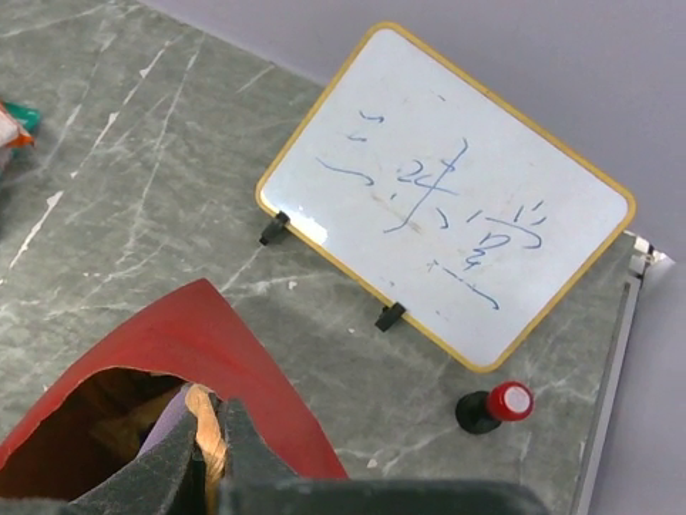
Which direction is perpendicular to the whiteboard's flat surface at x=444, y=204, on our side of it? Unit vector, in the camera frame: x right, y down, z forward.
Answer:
[-0.02, 0.00, -1.00]
